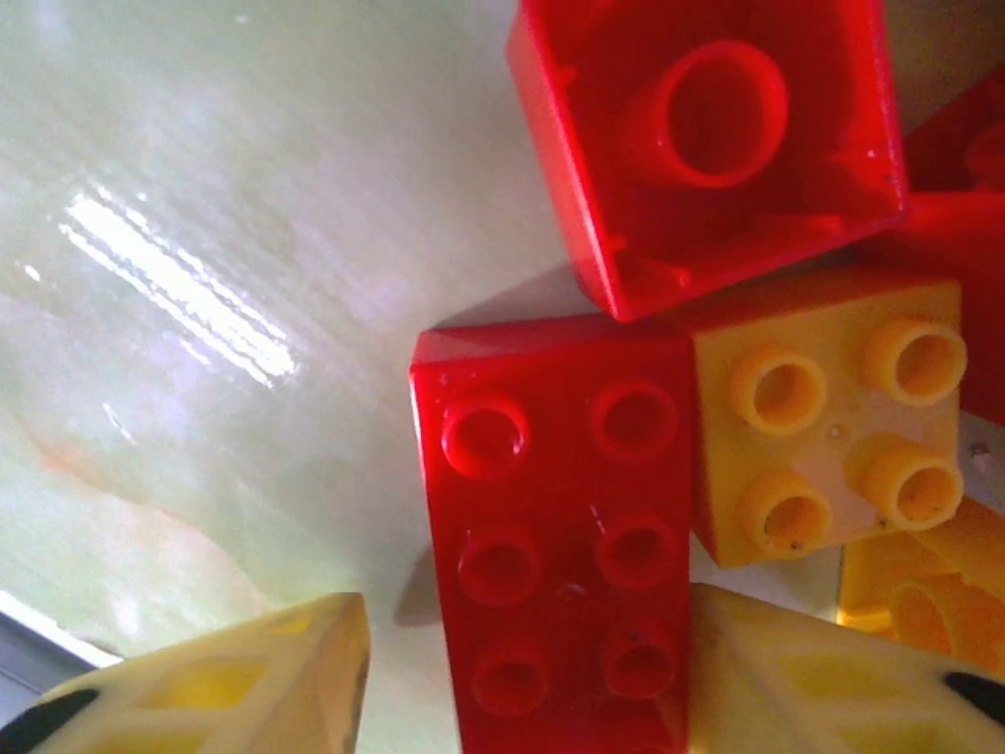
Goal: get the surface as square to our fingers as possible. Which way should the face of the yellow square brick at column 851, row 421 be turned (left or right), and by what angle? Turn it left by 4°
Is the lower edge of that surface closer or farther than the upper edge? Farther
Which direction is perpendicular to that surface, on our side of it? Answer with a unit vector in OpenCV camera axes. x=0.06, y=0.23, z=-0.97
